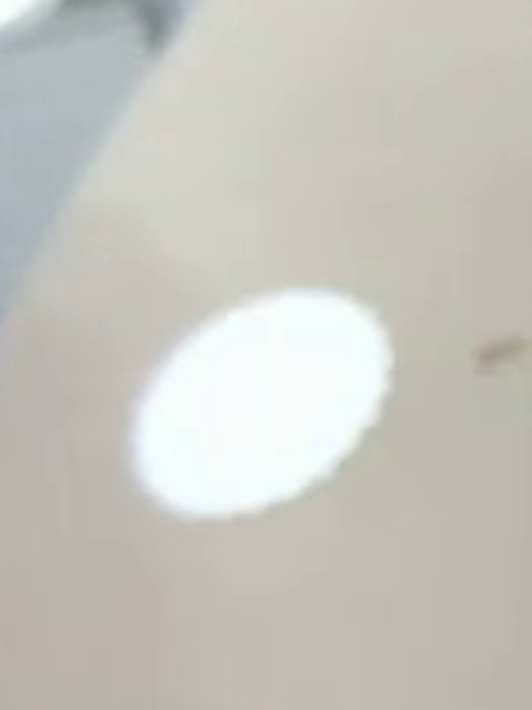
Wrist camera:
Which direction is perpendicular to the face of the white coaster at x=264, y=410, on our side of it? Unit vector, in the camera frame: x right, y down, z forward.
x=-0.39, y=-0.68, z=-0.62
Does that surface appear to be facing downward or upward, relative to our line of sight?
Upward.
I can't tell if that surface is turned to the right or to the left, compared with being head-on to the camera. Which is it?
To the left.
